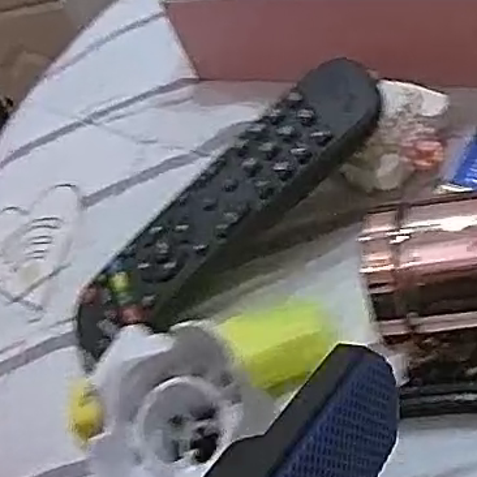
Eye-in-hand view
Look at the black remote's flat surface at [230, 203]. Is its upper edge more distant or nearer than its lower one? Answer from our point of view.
more distant
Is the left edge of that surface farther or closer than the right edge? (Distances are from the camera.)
farther
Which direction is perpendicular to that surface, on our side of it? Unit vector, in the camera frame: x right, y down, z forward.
[-0.59, -0.47, -0.66]
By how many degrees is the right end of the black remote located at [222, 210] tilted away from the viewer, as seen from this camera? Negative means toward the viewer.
-12
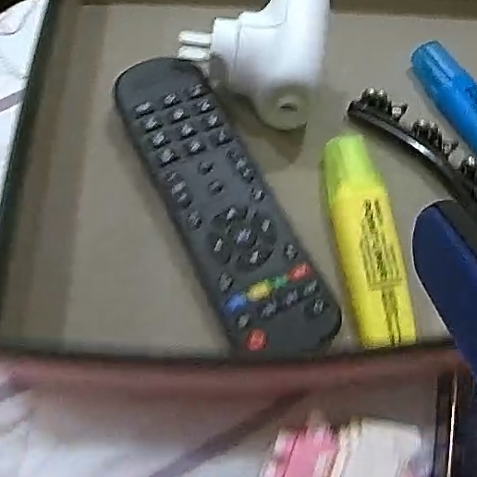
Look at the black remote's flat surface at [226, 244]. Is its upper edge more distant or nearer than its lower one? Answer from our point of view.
more distant
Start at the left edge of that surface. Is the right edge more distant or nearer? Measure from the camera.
more distant
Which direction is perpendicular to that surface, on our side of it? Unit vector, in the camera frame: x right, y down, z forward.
[0.18, -0.39, -0.91]
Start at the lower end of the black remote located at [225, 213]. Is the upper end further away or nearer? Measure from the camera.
further away
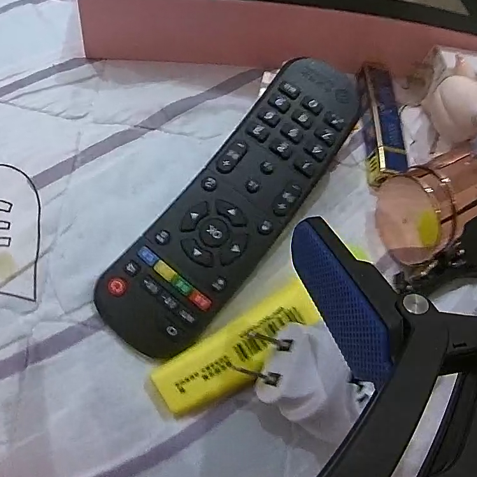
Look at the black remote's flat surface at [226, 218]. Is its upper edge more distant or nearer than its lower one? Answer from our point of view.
more distant
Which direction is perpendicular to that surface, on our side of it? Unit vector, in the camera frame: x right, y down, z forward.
[0.12, -0.16, -0.98]
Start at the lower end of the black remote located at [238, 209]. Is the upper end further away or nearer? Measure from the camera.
further away
